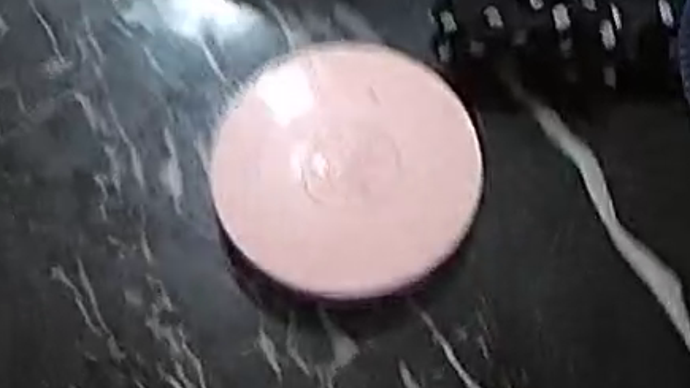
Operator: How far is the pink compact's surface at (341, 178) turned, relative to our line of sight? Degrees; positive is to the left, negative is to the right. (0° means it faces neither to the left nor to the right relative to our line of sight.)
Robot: -1
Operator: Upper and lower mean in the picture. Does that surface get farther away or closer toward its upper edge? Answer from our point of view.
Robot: Farther away
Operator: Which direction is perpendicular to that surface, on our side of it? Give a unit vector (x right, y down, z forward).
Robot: (0.03, -0.22, -0.97)
